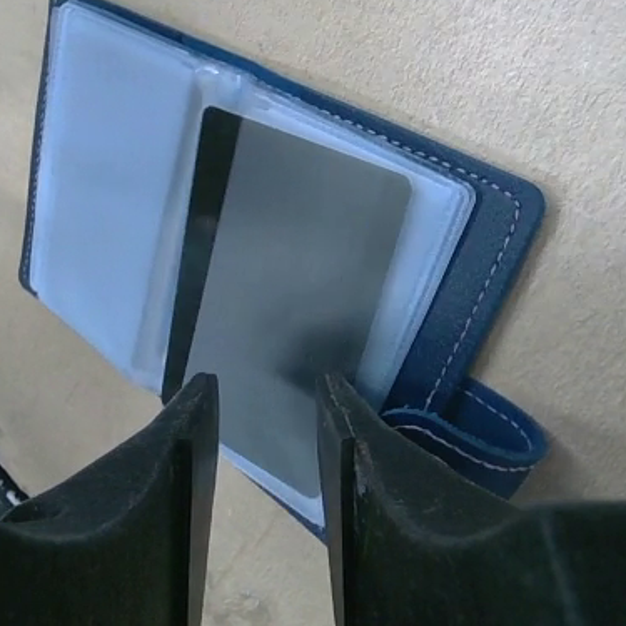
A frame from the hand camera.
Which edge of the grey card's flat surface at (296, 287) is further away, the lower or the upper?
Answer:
the lower edge
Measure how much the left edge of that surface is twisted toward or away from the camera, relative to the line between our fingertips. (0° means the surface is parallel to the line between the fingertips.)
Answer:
39 deg away from the camera
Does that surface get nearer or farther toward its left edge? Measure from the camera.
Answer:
farther
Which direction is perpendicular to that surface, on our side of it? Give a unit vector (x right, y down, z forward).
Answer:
[-0.58, 0.23, -0.78]
